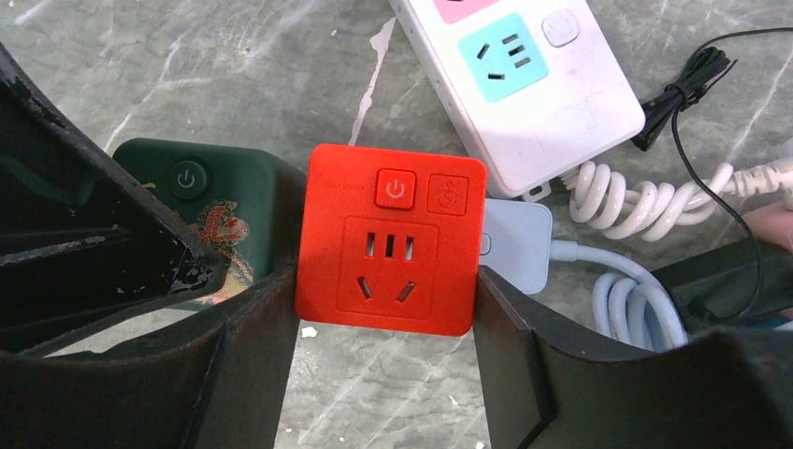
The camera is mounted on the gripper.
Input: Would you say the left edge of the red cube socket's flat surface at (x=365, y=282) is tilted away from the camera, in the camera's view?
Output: Yes.
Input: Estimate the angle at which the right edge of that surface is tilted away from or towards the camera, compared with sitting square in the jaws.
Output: 3 degrees towards the camera.
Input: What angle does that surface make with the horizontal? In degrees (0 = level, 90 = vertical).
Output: 4 degrees.
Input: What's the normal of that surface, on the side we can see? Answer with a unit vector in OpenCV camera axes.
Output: [-0.07, 0.04, -1.00]
